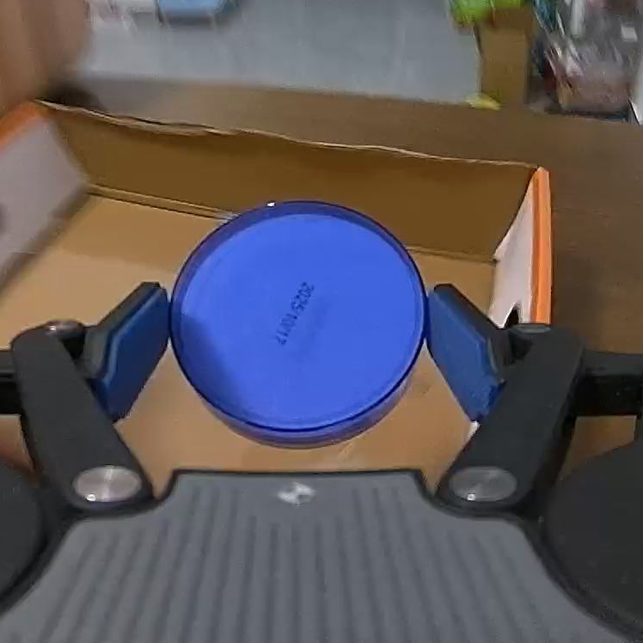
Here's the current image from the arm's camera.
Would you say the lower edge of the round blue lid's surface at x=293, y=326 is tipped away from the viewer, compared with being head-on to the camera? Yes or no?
No.
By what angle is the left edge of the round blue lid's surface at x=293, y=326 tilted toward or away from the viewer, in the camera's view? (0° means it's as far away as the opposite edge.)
Away from the viewer by 5°.
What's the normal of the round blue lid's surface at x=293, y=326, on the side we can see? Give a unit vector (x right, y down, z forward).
(-0.05, -0.31, -0.95)
